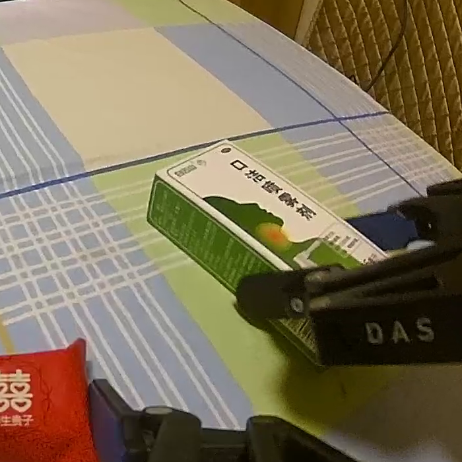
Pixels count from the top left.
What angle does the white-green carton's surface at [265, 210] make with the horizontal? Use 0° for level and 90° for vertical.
4 deg

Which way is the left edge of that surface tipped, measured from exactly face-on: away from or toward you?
toward

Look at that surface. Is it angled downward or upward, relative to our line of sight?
up

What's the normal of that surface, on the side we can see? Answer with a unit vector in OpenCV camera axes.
[0.23, -0.71, -0.67]

